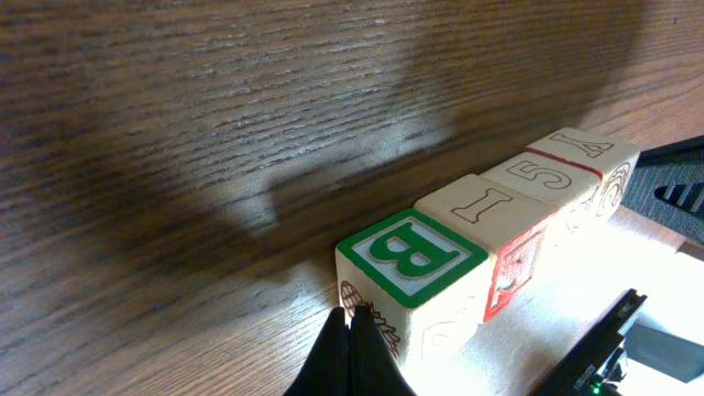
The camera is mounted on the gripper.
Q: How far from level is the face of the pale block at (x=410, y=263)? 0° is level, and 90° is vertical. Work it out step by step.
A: Normal (right, down, forward): (-0.06, -0.81, -0.58)
Up: (0.58, 0.40, -0.71)
Result: 87 degrees
